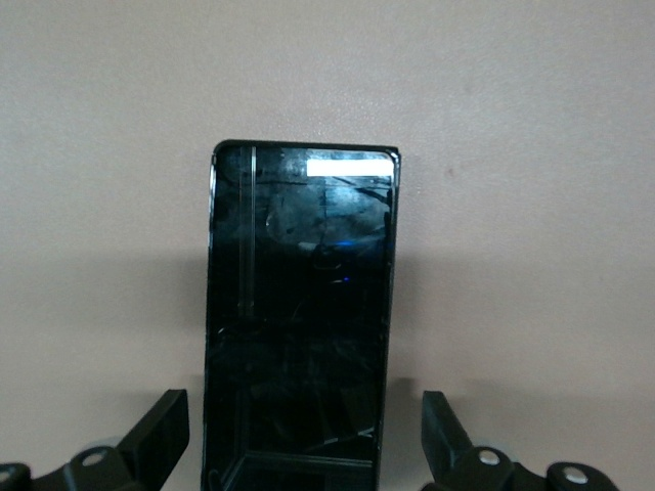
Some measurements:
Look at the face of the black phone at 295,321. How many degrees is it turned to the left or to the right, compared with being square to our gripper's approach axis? Left by 2°.
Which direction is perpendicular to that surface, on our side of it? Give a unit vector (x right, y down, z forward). [-0.05, 0.07, -1.00]
